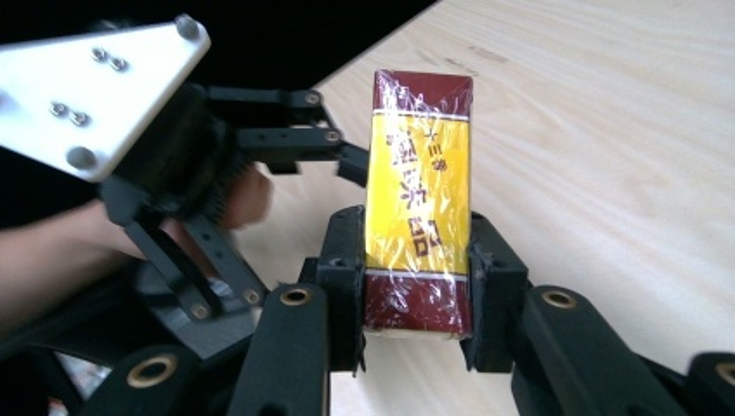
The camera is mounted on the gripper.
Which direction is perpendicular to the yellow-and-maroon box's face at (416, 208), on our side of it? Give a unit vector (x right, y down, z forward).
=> (-0.04, -0.23, -0.97)
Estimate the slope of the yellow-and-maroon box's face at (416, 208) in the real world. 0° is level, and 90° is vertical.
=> 34°
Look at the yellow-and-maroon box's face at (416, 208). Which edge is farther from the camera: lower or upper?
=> Upper
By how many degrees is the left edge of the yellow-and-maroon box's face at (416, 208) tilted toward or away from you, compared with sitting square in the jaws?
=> Away by 3°
